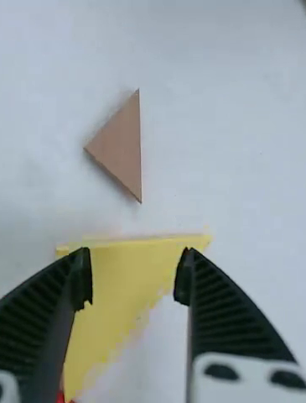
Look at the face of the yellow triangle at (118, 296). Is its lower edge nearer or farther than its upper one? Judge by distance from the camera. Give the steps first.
Normal (right, down, forward): x=0.13, y=0.08, z=-0.99
Result: farther

